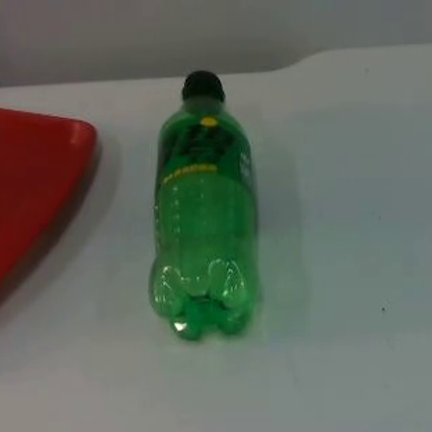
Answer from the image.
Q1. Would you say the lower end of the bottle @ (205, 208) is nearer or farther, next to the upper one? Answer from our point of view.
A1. Nearer.

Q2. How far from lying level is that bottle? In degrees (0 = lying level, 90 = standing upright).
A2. 7°.

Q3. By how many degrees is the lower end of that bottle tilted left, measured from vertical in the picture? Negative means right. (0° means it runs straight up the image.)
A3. -1

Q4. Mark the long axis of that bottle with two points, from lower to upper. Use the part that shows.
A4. (206, 338) and (203, 71)

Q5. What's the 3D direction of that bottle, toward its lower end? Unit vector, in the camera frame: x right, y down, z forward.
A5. [0.00, 0.73, -0.68]

